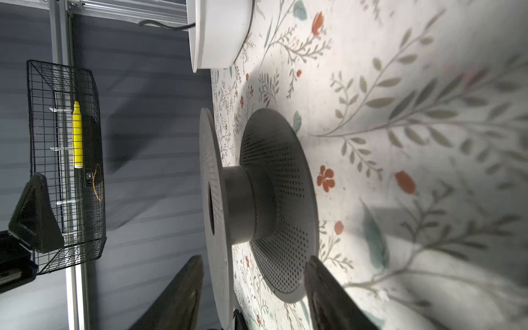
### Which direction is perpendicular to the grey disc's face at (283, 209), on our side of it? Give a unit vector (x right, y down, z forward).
x=-0.92, y=0.09, z=-0.38

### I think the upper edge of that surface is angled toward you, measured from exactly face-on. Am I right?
Yes.

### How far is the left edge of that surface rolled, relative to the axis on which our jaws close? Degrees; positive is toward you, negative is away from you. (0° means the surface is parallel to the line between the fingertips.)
-70

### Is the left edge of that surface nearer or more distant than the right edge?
More distant.

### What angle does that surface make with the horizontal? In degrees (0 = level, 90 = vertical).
0°.

